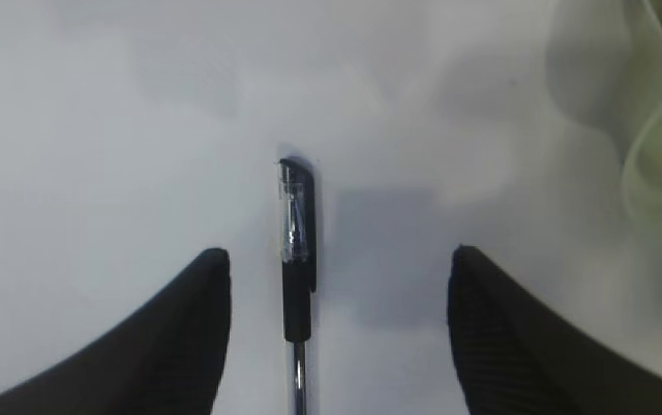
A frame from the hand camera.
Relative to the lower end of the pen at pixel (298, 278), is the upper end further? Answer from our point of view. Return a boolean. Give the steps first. Ends: upper (297, 159); lower (298, 414)
Axis, lower to upper (right, down, forward): (0.00, -0.97, -0.24)
Result: False
